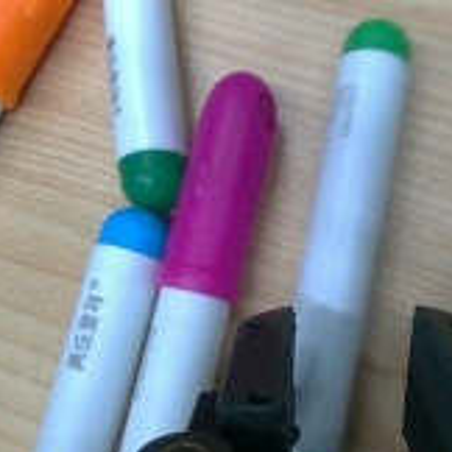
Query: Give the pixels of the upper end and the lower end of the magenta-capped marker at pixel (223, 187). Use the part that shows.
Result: (248, 73) and (199, 294)
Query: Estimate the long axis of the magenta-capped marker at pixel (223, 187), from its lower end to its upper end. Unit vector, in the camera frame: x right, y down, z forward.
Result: x=0.22, y=-0.95, z=0.24
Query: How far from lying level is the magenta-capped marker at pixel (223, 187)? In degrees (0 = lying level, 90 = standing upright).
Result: 0 deg
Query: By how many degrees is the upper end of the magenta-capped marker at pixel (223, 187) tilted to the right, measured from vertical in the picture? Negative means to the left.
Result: 13
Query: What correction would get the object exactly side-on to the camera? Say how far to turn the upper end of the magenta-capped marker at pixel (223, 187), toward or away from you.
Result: turn it toward me by 17 deg
